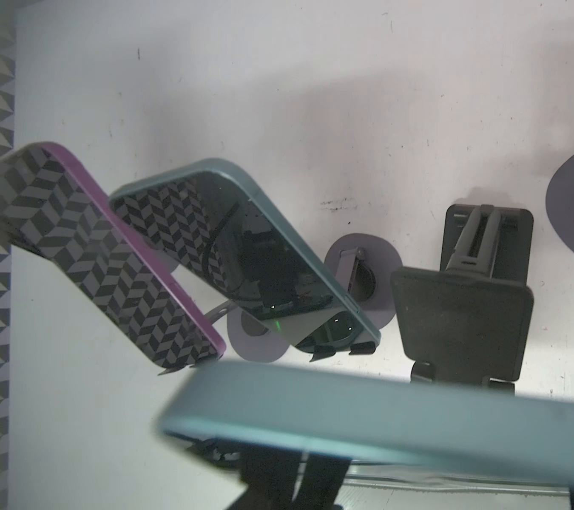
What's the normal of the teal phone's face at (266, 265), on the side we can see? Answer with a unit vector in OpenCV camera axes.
[-0.30, 0.71, -0.64]
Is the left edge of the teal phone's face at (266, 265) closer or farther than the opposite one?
Farther
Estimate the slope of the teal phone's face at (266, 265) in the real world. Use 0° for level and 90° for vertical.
51°
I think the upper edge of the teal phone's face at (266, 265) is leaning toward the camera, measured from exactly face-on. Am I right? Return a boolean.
True
